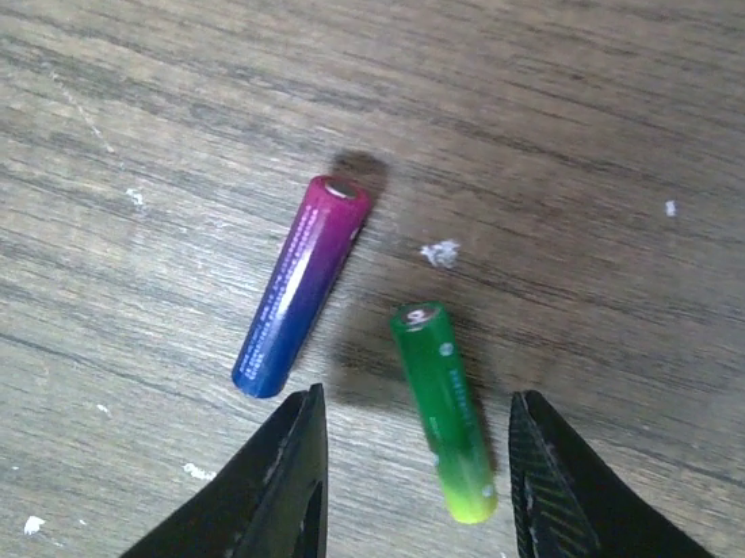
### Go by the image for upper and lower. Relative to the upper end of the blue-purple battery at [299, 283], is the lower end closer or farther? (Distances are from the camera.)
Farther.

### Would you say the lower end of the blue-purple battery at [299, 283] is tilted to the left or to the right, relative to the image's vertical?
Left.

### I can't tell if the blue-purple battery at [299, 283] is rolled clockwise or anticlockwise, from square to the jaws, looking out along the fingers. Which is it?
Clockwise.

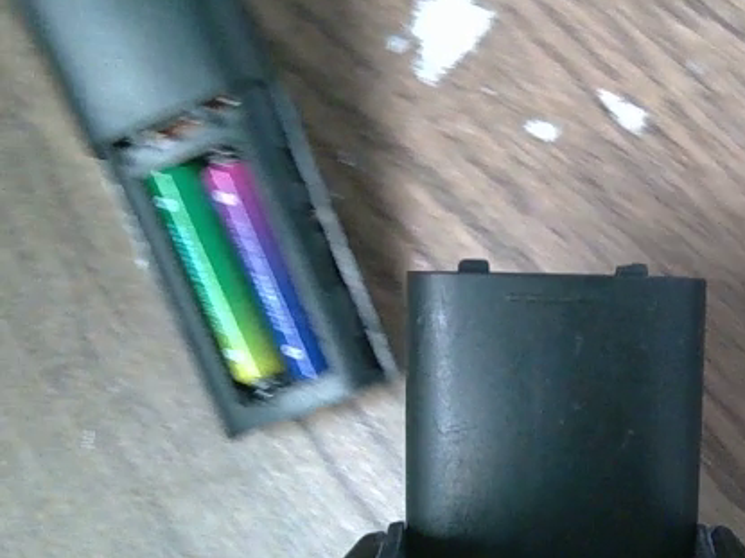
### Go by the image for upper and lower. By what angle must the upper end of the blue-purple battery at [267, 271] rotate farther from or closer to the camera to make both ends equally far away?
Turn it closer to the camera by 3 degrees.

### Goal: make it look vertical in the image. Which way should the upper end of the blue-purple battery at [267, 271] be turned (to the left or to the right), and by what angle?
Turn it right by 23 degrees.

